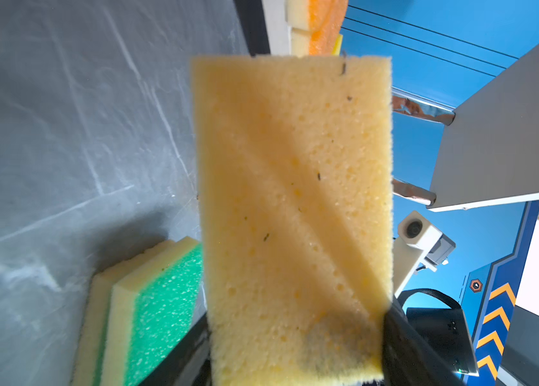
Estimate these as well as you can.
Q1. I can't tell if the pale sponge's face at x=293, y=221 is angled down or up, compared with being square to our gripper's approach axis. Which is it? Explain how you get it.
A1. Normal (right, down, forward): [-0.05, 0.09, -0.99]
Fingers: [0.12, -0.46, 0.88]
Result: Up

